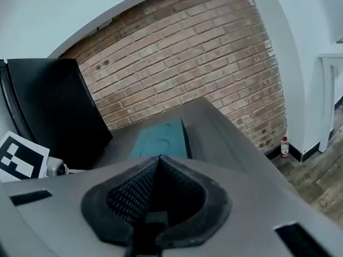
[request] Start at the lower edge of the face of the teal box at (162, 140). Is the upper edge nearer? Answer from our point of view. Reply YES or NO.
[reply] NO
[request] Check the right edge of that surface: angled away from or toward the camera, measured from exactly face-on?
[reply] Toward
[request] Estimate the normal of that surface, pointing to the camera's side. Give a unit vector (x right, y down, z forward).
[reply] [-0.39, -0.82, -0.43]
